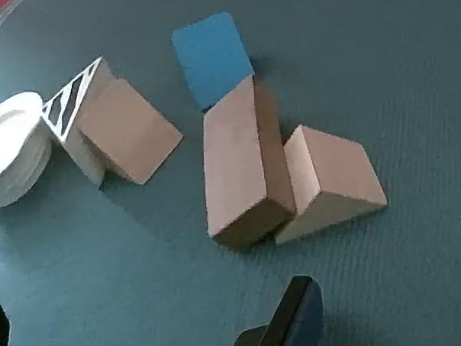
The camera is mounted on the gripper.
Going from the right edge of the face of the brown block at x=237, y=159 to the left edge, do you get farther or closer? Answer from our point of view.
farther
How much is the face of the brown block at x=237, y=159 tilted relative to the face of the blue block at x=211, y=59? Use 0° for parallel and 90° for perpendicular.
53°
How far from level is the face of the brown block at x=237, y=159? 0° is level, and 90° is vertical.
25°
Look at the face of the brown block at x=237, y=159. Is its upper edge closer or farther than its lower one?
farther
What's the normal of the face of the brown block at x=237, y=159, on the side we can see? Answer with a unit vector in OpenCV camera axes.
x=-0.71, y=-0.43, z=-0.55
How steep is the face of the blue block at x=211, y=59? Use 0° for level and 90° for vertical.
47°
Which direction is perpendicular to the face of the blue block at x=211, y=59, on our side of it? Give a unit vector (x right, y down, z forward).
x=-0.12, y=0.06, z=-0.99
